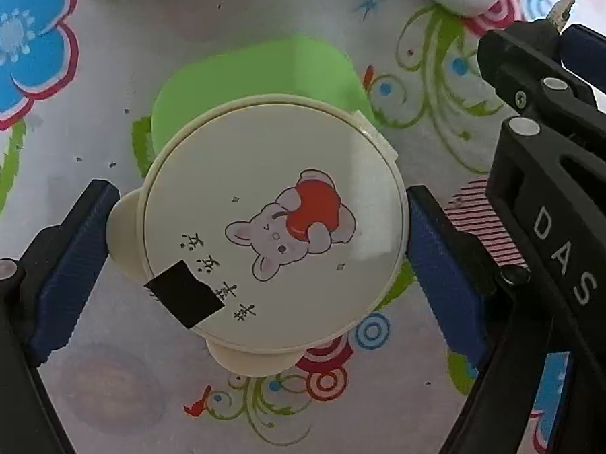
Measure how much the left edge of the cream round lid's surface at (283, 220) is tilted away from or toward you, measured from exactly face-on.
toward by 5°
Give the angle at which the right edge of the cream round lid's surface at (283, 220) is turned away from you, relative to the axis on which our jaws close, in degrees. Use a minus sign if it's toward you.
0
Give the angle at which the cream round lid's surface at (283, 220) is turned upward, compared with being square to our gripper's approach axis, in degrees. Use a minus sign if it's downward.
26
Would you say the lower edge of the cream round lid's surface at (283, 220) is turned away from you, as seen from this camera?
yep
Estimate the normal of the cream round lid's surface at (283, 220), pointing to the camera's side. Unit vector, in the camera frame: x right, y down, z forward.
x=0.12, y=0.19, z=-0.97
